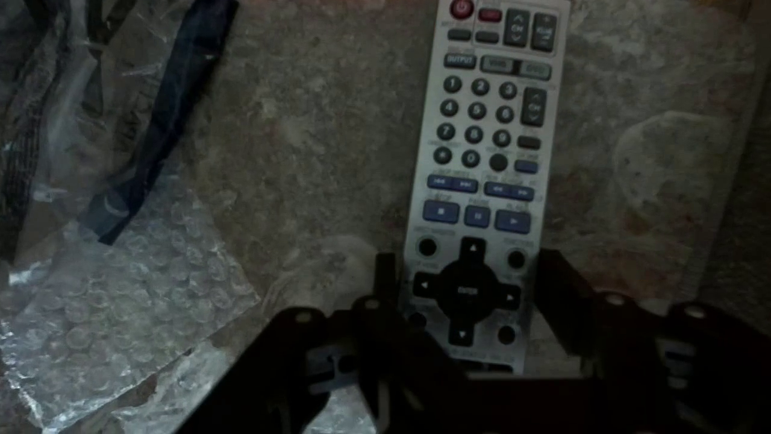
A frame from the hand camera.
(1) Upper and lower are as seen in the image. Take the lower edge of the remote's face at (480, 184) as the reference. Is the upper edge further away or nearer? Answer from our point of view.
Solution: further away
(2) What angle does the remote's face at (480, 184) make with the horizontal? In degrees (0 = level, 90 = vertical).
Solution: 4°
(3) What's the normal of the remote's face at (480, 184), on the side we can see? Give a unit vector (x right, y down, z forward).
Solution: [-0.06, -0.09, -0.99]
